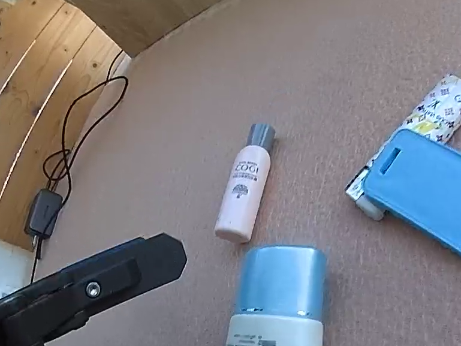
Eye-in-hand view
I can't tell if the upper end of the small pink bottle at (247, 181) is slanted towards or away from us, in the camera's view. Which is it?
away
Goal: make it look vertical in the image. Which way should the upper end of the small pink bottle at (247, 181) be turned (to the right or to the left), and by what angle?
turn it 19° left
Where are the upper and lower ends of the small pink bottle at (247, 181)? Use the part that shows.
(267, 124) and (228, 240)
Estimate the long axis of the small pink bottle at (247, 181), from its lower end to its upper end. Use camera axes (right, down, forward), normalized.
[0.29, -0.83, 0.48]
